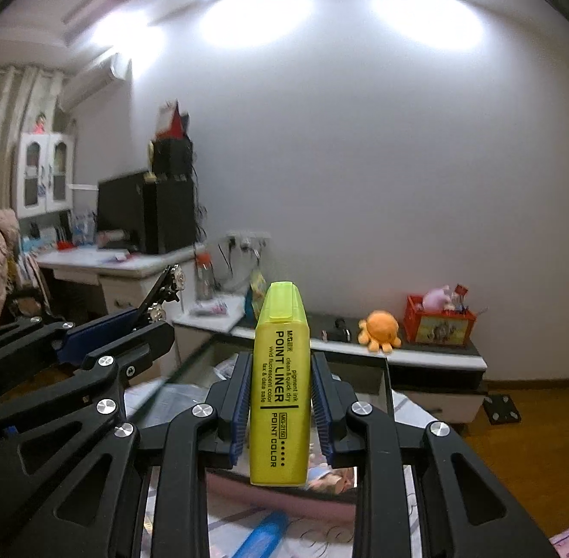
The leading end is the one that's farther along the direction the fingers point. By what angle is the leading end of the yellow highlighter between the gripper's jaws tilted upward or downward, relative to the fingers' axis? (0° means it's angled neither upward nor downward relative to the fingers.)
32 degrees upward

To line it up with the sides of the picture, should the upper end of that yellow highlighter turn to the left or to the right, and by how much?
turn it 1 degree to the left

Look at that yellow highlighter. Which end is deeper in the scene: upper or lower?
the upper end

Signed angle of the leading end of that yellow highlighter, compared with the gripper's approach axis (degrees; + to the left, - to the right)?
-2

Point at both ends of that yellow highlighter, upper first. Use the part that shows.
(282,281) and (278,485)

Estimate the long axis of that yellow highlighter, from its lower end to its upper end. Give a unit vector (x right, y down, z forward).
x=0.01, y=-0.69, z=0.73

